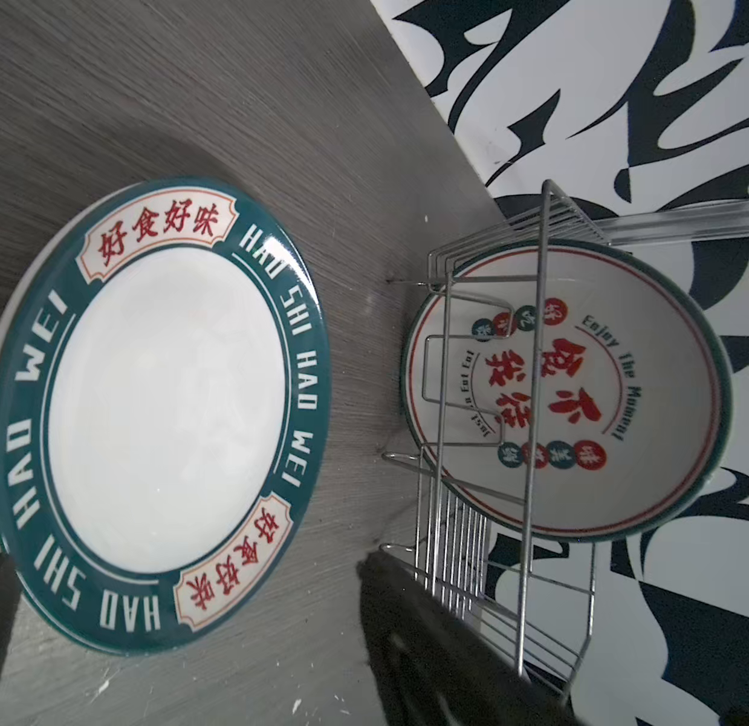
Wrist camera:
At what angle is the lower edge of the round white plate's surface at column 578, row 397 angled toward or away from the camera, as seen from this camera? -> 3 degrees away from the camera
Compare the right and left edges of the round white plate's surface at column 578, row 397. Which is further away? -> the left edge
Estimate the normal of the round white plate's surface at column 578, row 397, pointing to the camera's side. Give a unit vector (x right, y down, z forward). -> [-0.69, 0.01, -0.73]
